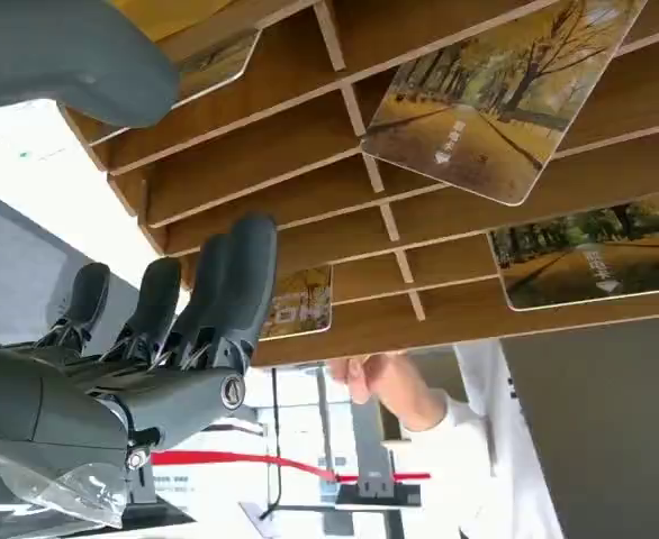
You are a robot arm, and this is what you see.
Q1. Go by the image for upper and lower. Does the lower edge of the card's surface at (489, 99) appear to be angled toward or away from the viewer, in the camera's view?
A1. toward

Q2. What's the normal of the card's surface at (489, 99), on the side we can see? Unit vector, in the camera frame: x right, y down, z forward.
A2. (-0.30, -0.12, -0.95)

